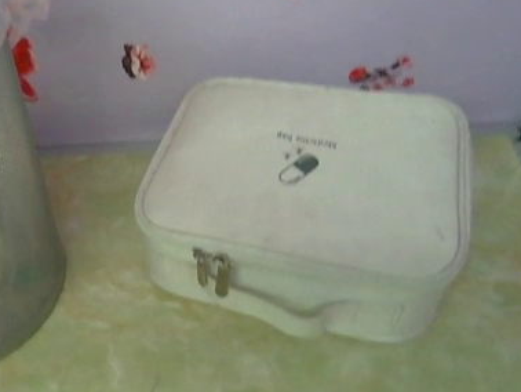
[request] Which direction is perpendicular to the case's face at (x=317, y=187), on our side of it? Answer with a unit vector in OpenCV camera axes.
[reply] (0.03, -0.69, -0.72)
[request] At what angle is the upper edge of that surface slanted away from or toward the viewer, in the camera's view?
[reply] away from the viewer by 45 degrees
